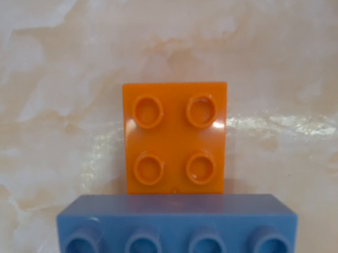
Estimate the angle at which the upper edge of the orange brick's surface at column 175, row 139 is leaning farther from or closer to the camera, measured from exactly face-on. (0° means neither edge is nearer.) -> closer to the camera by 3 degrees
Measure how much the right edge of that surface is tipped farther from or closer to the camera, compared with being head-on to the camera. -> farther from the camera by 2 degrees
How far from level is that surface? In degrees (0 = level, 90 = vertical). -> 1 degree
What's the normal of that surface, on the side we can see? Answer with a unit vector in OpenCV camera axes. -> [0.01, 0.00, -1.00]
